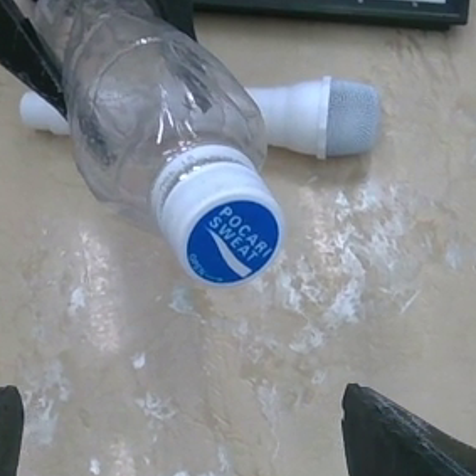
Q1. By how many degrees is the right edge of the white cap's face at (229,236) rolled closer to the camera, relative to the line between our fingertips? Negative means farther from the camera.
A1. -17

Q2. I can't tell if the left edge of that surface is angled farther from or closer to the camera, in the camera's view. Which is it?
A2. closer to the camera

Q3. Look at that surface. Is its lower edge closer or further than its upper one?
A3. further

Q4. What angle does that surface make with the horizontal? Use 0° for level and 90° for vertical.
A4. 52°

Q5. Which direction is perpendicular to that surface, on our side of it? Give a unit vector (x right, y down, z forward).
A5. x=0.35, y=0.42, z=-0.84

